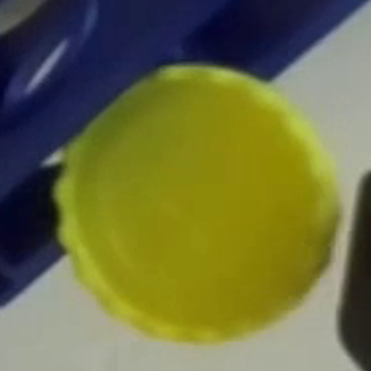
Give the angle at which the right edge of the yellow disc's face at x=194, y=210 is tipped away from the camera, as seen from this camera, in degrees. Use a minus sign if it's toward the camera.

-14

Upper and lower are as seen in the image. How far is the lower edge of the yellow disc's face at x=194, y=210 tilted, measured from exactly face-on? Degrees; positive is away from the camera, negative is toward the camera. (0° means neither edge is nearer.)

0

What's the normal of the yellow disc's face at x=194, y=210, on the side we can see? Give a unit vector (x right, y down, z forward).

(-0.25, -0.01, -0.97)

